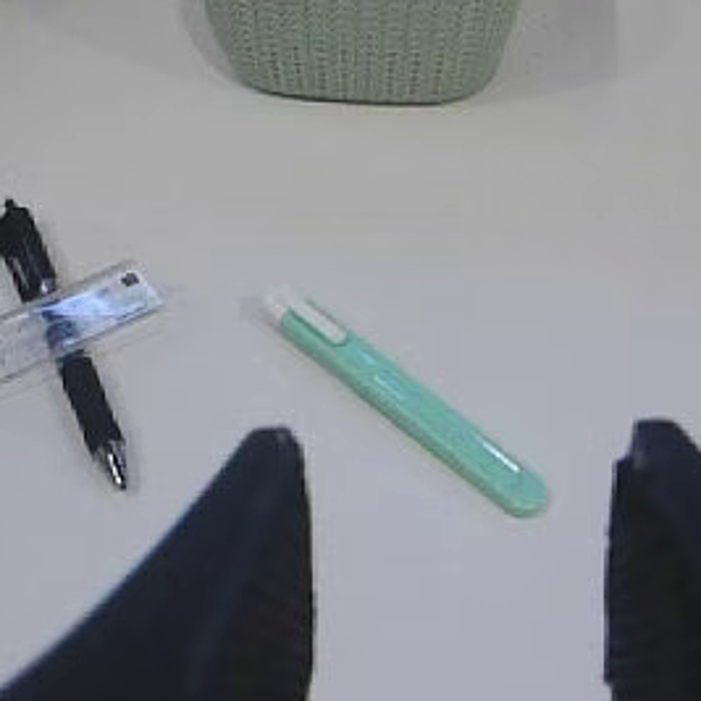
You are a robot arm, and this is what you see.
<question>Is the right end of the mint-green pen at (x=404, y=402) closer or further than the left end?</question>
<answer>Closer.</answer>
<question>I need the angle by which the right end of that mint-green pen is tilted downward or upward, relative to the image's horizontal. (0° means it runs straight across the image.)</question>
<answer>Down by 38°.</answer>
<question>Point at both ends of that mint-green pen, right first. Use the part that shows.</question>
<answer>(x=542, y=510) and (x=268, y=295)</answer>
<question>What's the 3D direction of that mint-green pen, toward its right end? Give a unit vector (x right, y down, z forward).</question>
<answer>x=0.72, y=0.56, z=-0.42</answer>
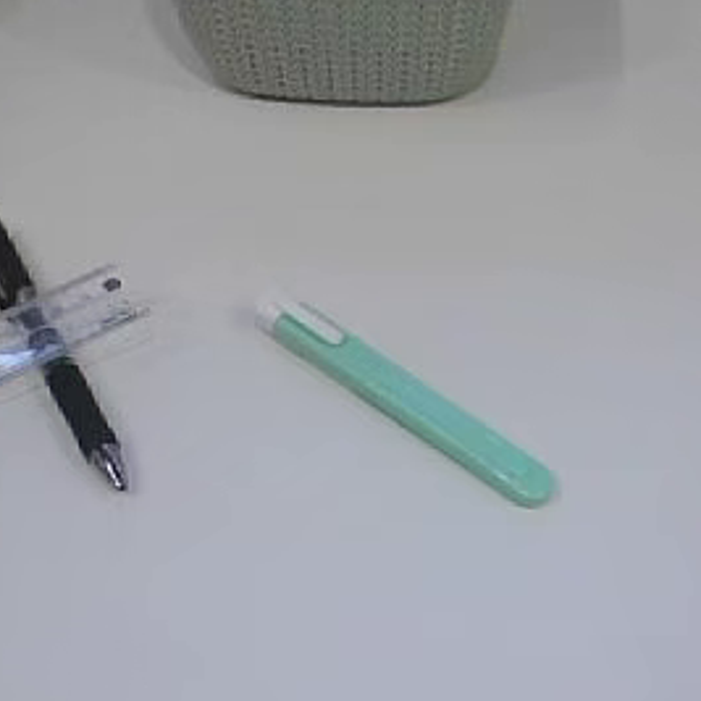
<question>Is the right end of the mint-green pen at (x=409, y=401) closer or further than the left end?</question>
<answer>Closer.</answer>
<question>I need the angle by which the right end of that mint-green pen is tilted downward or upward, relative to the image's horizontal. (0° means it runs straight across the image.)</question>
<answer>Down by 34°.</answer>
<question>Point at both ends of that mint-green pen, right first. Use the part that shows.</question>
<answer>(x=551, y=498) and (x=261, y=301)</answer>
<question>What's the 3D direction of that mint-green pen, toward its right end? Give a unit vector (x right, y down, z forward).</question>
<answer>x=0.74, y=0.50, z=-0.46</answer>
